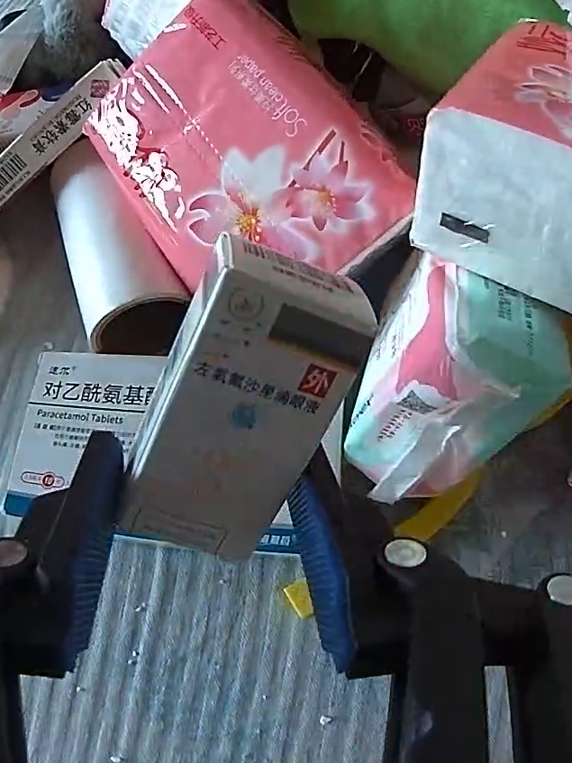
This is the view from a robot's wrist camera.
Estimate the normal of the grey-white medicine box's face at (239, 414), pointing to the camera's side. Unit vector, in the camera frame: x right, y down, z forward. (0.05, 0.49, -0.87)
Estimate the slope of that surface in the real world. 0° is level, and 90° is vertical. 53°
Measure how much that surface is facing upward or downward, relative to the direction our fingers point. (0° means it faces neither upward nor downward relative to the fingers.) 7° downward
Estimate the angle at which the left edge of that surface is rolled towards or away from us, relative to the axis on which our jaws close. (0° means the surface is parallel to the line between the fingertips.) 5° away from us
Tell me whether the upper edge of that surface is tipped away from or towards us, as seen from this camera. towards us
